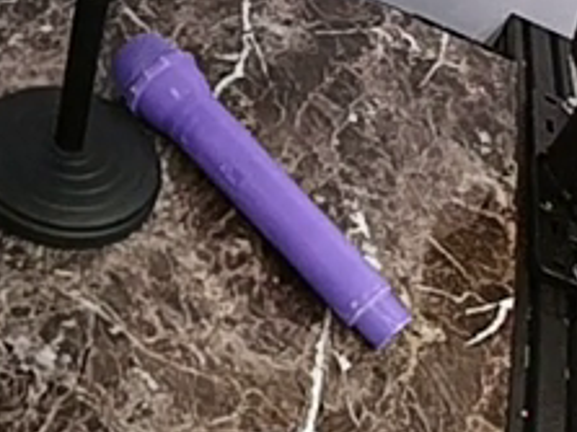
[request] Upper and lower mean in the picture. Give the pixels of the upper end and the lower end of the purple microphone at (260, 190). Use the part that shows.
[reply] (123, 46) and (395, 335)
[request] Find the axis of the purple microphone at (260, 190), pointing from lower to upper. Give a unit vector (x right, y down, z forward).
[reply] (-0.67, -0.71, 0.22)
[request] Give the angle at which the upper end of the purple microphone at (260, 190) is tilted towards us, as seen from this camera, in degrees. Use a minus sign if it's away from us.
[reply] -16
